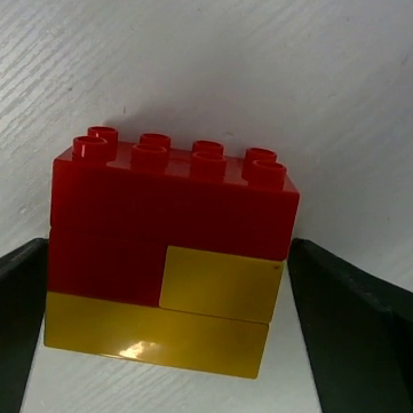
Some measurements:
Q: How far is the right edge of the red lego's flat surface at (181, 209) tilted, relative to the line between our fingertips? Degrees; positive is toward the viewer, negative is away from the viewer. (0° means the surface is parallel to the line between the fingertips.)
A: 3
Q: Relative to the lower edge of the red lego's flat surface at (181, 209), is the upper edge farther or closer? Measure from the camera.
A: closer
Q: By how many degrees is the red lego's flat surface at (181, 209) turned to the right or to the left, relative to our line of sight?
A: 3 deg left
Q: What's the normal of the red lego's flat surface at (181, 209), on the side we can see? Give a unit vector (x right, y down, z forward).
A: (0.00, 0.31, -0.95)
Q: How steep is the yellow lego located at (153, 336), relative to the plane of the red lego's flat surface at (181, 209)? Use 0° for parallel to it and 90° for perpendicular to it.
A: 1 deg
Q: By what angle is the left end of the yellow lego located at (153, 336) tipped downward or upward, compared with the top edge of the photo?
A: 9 deg up
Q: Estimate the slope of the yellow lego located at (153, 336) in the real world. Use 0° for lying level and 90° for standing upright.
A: 0 deg
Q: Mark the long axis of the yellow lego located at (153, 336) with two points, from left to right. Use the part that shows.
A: (42, 318) and (266, 354)
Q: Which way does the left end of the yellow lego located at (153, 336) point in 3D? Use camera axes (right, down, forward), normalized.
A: (-0.99, -0.15, -0.07)
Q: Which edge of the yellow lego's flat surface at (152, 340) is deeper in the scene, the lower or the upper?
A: lower
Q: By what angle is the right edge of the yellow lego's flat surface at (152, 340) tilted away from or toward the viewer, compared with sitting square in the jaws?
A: 3 deg toward
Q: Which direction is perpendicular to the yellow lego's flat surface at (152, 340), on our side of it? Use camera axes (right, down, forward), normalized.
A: (0.01, 0.34, -0.94)
